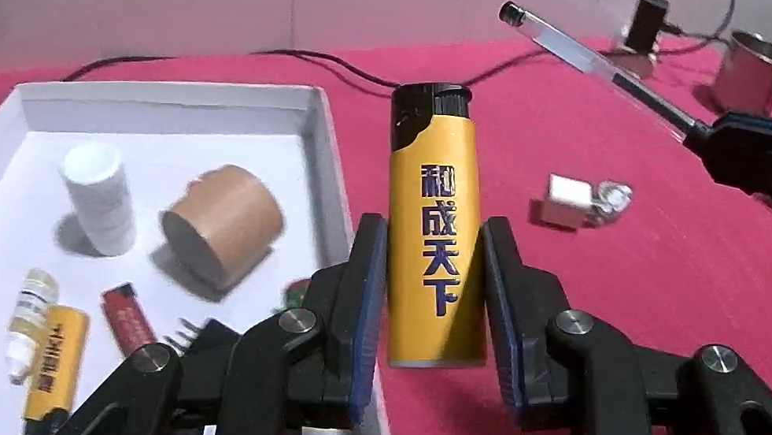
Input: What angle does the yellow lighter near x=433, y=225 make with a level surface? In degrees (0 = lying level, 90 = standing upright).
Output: 24°
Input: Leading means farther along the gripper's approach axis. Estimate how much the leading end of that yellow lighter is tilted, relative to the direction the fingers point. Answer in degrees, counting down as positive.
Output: -43
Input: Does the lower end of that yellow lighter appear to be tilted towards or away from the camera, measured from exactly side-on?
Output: towards
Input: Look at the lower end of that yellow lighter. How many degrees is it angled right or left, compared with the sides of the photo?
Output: 1° right
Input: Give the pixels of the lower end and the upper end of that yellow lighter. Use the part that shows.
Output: x=435, y=367 and x=431, y=83
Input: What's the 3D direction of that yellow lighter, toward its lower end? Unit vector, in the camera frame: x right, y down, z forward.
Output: (-0.03, 0.94, -0.34)
